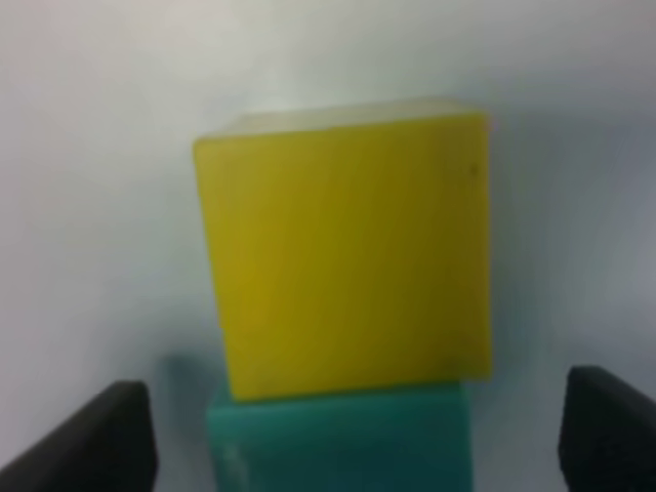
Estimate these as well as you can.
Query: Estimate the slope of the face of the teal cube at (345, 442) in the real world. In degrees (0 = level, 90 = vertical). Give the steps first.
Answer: Normal (right, down, forward): (0.02, 0.21, -0.98)
Up: (0.04, 0.23, -0.97)
Result: 2 degrees
